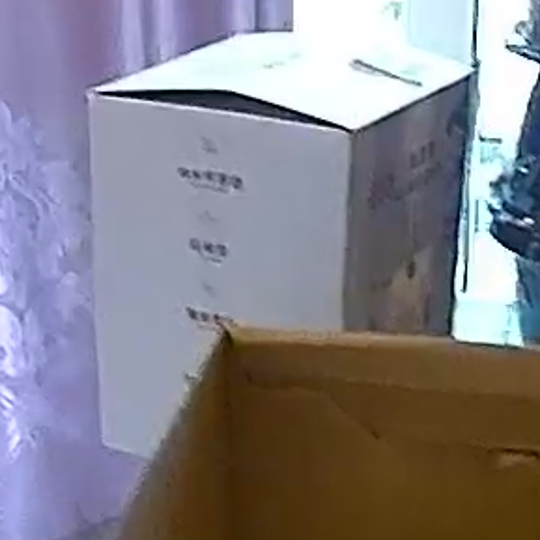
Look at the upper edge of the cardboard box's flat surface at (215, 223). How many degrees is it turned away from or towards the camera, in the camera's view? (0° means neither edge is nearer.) 17 deg towards the camera.
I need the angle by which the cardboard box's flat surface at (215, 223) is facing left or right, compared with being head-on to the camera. 32 deg left.
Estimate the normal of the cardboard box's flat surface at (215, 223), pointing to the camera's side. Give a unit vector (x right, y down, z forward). x=-0.49, y=0.27, z=-0.83
